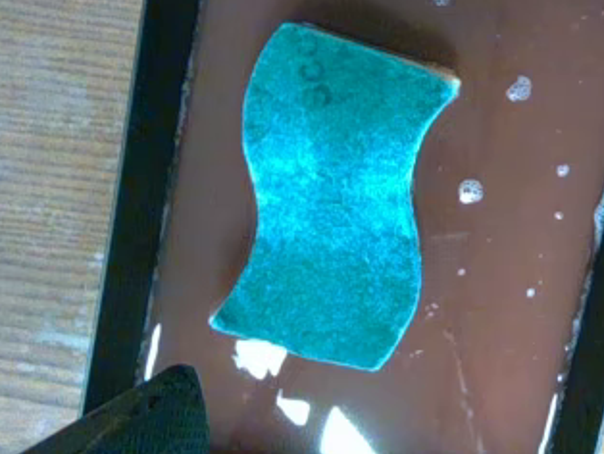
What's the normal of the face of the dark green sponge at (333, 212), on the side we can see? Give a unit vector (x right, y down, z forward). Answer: x=-0.06, y=0.24, z=-0.97
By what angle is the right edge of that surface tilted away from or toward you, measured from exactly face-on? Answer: 1° toward me
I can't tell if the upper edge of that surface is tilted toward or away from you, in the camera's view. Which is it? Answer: toward me
